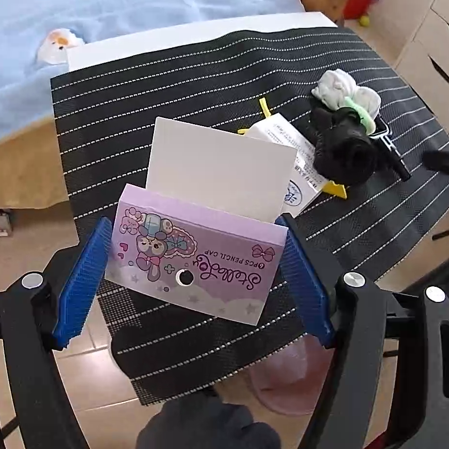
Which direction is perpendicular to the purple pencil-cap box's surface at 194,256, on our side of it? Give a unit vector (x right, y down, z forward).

(-0.06, 0.19, -0.98)

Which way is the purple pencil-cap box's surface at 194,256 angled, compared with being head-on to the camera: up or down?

down

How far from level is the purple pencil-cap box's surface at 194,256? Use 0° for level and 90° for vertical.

34°

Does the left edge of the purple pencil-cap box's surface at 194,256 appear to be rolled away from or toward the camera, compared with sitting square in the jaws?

away

